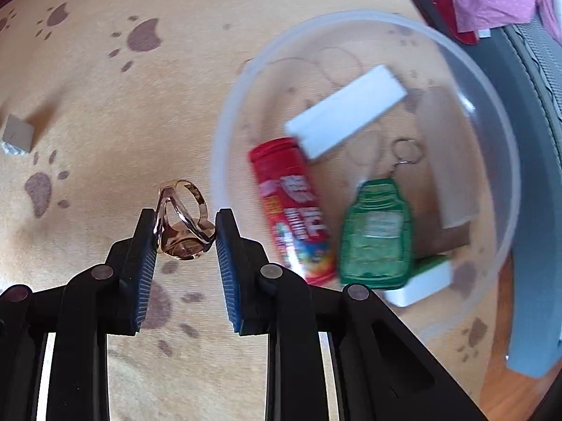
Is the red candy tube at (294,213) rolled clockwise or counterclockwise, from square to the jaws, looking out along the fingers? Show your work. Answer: Ends: upper (265,141); lower (318,285)
Axis, lower to upper (right, down, forward): (-0.35, -0.93, 0.11)
Fingers: (-0.29, -0.47, 0.83)
Result: CCW
